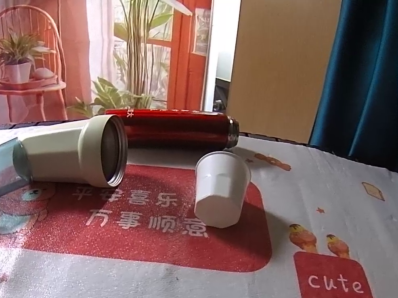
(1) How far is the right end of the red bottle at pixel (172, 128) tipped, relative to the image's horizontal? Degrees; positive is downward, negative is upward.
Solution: 3
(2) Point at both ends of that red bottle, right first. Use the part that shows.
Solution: (238, 135) and (105, 127)
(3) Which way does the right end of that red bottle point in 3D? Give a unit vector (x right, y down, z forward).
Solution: (0.99, 0.08, 0.13)
